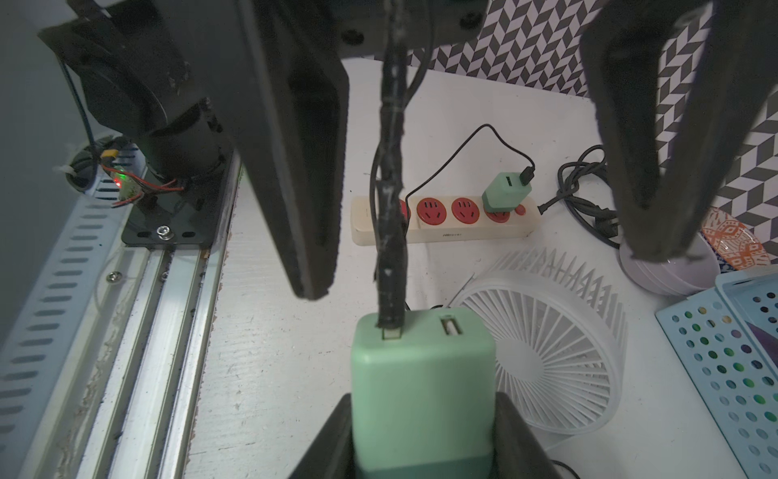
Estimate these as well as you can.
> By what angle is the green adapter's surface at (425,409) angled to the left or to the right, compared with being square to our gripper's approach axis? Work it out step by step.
Normal (right, down, forward): (0.04, 0.05, -1.00)
Fingers: (0.05, -0.43, 0.90)
Result: 6° right
